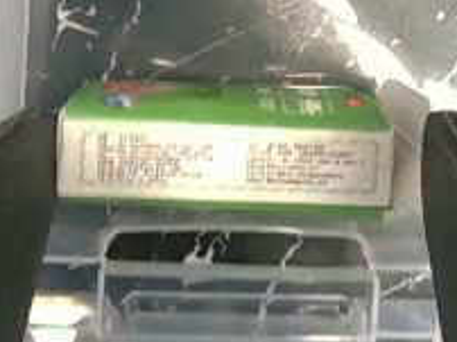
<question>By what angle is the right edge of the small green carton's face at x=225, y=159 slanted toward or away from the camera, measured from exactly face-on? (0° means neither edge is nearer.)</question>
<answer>1 degree away</answer>
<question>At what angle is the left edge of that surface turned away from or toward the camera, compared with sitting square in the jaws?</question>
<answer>3 degrees toward</answer>
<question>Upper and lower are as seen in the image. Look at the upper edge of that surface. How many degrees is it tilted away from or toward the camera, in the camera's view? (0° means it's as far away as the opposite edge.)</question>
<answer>11 degrees toward</answer>
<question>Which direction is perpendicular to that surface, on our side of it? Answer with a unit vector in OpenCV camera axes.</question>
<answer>x=0.01, y=0.21, z=-0.98</answer>
